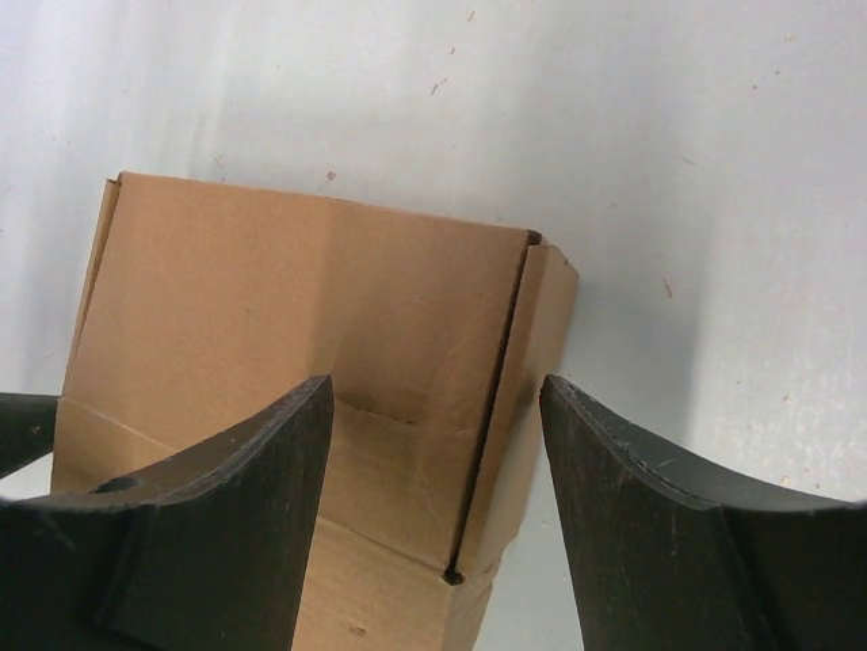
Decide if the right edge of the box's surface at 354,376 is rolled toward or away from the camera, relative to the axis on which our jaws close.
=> toward the camera
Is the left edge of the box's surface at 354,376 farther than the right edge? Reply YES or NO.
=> YES
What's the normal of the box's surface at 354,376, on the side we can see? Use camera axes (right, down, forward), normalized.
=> [-0.42, -0.10, -0.90]
